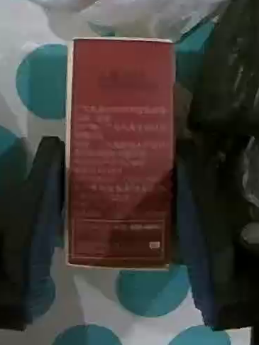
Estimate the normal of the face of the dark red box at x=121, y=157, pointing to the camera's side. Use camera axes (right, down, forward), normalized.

(0.06, 0.09, -0.99)

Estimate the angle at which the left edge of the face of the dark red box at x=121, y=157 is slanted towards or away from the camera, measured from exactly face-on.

3 degrees towards.

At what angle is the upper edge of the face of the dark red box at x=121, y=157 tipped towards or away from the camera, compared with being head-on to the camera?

3 degrees towards.

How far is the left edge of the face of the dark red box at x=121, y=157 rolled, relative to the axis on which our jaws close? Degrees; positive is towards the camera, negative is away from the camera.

1

